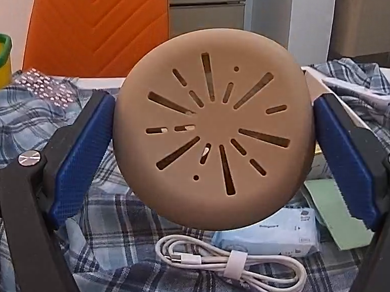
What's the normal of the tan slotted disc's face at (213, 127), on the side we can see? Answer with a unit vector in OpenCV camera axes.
[-0.12, -0.12, -0.99]
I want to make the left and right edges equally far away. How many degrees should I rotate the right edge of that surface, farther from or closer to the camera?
Turn it 4° farther from the camera.
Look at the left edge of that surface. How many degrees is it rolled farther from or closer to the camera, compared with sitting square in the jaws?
5° farther from the camera.
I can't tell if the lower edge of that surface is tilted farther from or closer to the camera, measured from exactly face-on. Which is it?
Closer to the camera.
